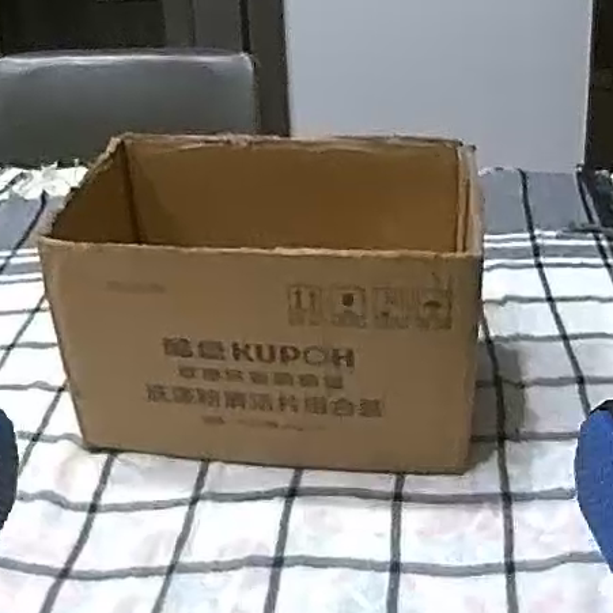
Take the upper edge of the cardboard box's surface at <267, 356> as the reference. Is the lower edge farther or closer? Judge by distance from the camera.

Farther

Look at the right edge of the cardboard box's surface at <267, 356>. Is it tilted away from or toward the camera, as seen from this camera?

Toward the camera

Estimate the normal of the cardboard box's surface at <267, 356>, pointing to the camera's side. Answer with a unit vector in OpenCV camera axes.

(-0.15, 0.57, -0.81)

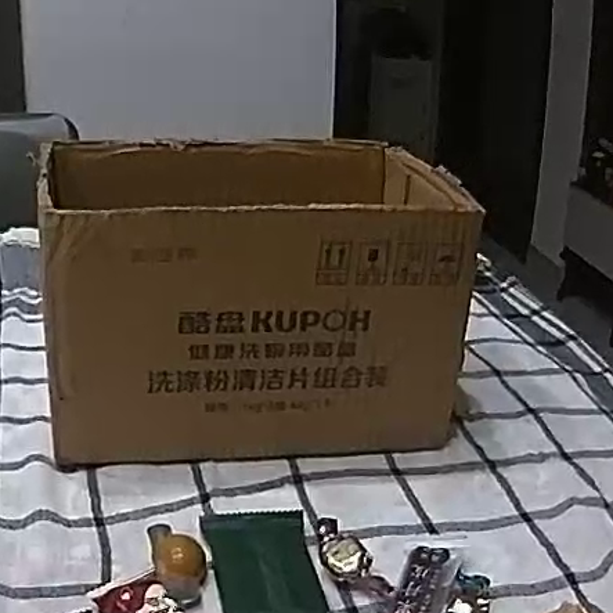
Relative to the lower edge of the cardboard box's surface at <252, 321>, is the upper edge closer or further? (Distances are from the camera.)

Closer

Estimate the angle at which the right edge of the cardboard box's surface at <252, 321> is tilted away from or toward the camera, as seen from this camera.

Away from the camera by 12°

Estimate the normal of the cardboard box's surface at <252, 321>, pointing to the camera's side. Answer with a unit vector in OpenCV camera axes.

(0.23, 0.43, -0.87)

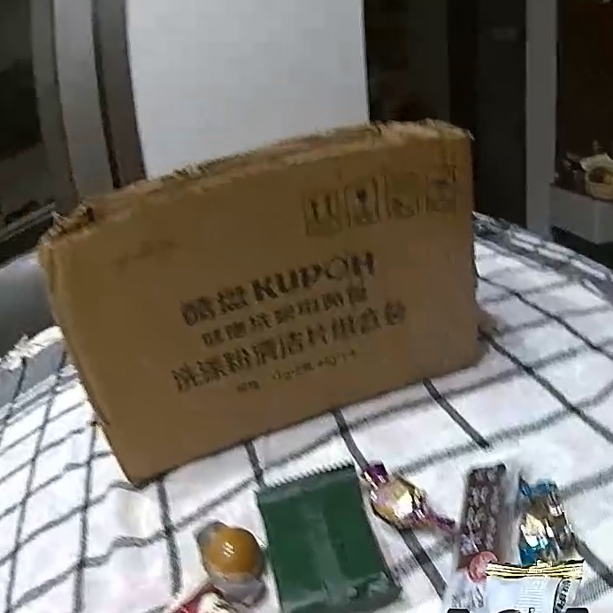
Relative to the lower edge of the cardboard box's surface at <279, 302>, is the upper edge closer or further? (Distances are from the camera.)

Closer

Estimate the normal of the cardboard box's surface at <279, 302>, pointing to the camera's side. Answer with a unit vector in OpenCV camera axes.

(0.20, 0.36, -0.91)

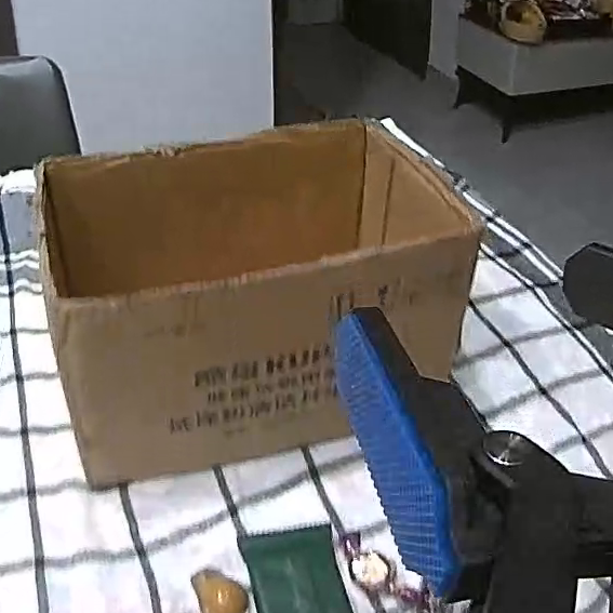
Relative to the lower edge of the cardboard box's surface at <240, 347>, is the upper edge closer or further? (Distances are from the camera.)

Closer

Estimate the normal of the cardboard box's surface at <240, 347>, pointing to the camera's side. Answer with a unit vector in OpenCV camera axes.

(0.34, 0.64, -0.69)

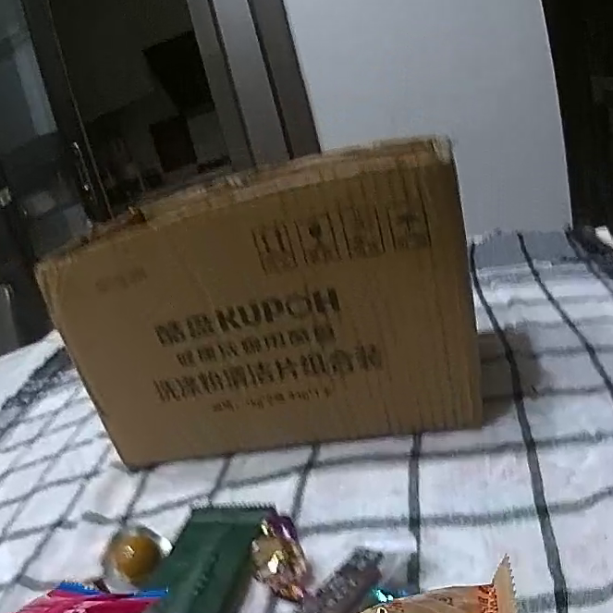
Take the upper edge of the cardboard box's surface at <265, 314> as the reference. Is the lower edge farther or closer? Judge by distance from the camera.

Farther

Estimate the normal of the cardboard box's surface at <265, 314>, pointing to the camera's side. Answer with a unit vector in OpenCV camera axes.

(-0.20, 0.39, -0.90)

